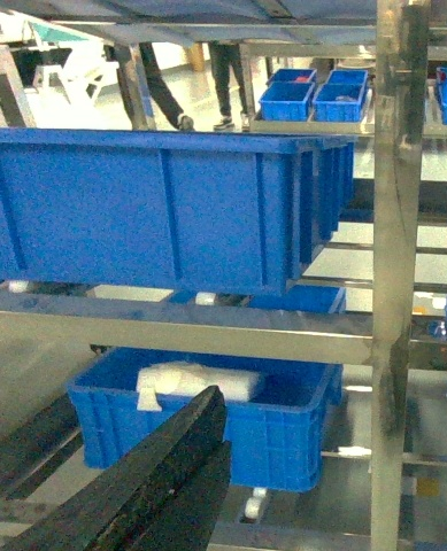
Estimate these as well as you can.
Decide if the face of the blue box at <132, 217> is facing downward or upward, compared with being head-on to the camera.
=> Downward
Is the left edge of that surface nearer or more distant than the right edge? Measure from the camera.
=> More distant
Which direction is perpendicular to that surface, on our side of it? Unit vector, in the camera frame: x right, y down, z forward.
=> x=-0.37, y=0.37, z=-0.85
